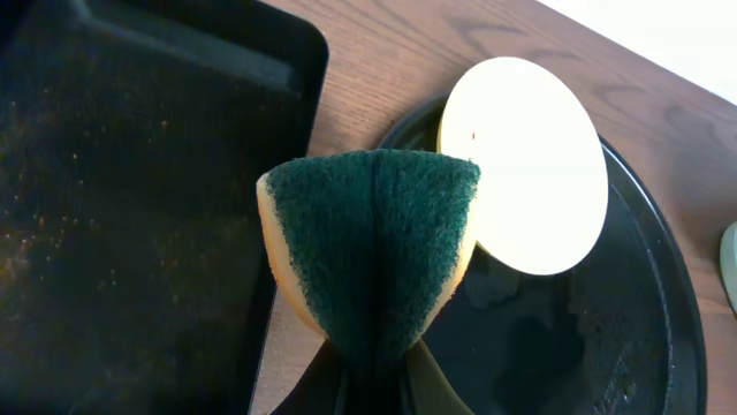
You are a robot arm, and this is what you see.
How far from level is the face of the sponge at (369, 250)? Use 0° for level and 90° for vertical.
24°
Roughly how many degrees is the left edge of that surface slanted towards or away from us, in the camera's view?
0°
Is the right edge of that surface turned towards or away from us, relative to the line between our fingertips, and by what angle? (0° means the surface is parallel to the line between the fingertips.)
0°
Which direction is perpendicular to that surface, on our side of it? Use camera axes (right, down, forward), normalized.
[-0.01, -0.24, -0.97]
